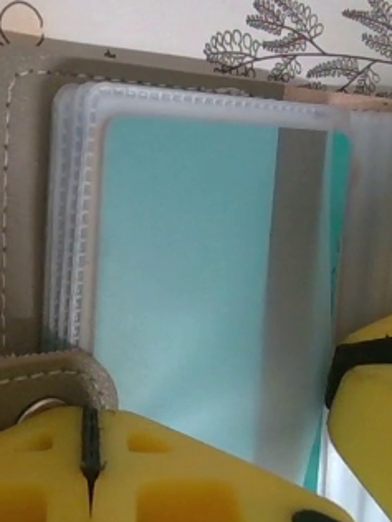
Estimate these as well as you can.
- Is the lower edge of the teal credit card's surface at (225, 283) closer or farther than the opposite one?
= farther
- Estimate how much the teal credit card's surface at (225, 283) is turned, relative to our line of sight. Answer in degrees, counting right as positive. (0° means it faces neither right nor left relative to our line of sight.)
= 44
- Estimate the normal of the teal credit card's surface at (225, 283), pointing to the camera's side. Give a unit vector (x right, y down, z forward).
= (0.65, 0.19, -0.73)
